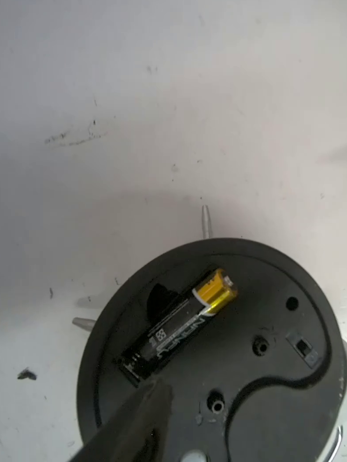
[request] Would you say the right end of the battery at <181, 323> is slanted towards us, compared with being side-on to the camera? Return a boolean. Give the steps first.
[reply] Ends: right <228, 276>; left <126, 376>
Axis, left to right (right, down, forward): [0.74, -0.66, -0.12]
Result: True
